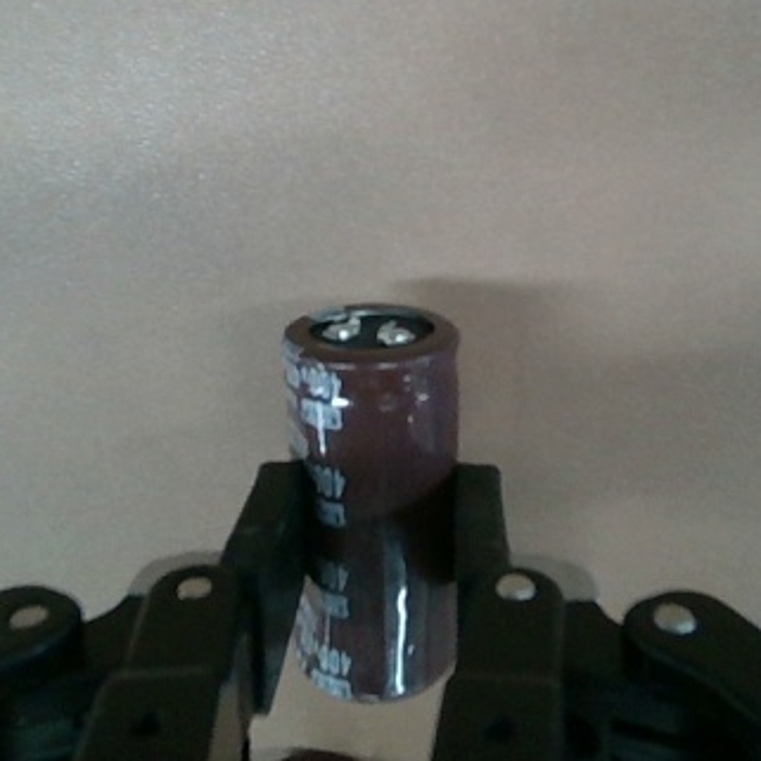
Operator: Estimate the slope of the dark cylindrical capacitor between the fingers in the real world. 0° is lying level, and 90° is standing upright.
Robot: 1°
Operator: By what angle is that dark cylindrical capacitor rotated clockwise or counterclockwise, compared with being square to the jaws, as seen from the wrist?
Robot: 3° CW
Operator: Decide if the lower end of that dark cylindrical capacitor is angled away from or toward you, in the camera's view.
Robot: away
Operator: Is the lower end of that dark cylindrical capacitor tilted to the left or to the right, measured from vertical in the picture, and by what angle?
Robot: 1° left
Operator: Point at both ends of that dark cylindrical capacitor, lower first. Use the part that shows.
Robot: [377, 700] and [383, 304]
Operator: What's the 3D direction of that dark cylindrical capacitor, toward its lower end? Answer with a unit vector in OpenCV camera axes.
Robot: [-0.01, 0.94, 0.33]
